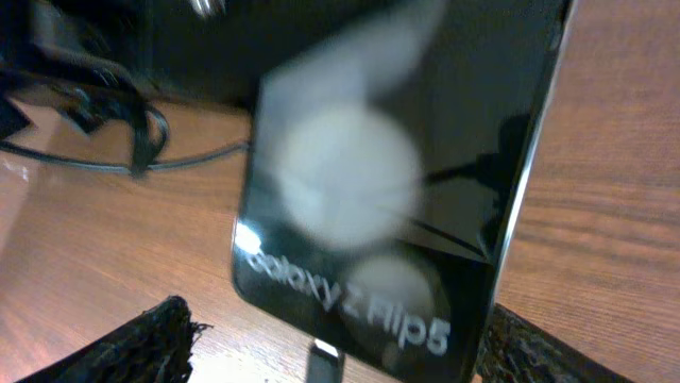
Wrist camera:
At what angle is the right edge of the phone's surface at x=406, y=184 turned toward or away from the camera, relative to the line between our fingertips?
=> toward the camera by 28°
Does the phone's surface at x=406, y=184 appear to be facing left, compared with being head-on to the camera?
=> yes
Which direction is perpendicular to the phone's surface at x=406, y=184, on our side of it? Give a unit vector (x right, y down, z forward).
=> [-0.46, 0.08, -0.88]
